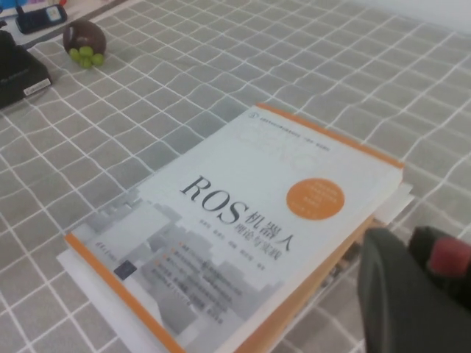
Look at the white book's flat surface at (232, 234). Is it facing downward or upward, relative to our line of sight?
Up.

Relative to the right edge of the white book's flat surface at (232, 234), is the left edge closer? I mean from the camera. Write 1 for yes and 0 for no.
0

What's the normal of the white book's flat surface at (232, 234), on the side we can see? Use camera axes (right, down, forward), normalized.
[-0.12, -0.71, -0.69]

